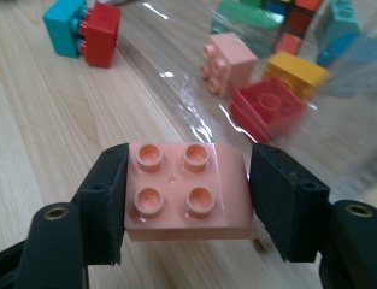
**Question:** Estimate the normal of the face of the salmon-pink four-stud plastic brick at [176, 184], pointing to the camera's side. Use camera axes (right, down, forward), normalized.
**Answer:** [0.07, -0.57, -0.82]

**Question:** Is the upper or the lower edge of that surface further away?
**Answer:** Upper.

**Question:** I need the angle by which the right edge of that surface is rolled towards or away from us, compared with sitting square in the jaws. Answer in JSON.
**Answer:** {"direction": "none", "degrees": 0}

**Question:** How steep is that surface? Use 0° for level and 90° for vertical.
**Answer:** 2 degrees.

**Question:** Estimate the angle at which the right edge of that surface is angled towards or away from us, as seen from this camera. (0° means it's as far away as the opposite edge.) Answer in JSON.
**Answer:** {"direction": "away", "degrees": 2}

